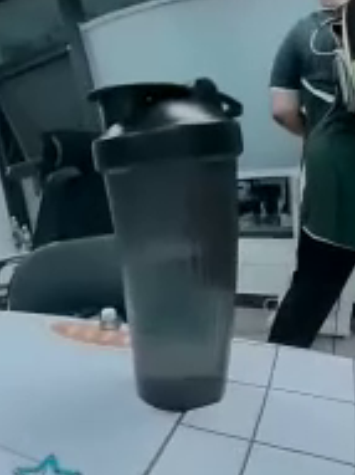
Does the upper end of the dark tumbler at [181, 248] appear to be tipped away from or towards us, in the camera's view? towards us
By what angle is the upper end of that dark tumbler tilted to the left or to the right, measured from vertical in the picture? 1° to the left
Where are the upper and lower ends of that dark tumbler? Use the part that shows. [166, 77] and [174, 410]
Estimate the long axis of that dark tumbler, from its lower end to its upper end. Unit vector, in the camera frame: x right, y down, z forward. [-0.03, -0.97, -0.23]
